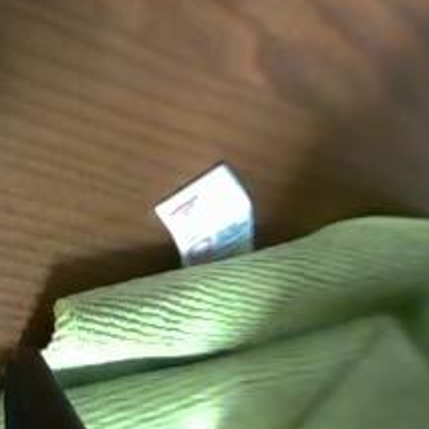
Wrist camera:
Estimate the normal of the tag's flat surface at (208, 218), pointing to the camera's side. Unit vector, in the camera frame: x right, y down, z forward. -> x=0.65, y=0.38, z=-0.66
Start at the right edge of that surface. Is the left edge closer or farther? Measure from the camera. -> Closer.
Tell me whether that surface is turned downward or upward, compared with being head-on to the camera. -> Downward.
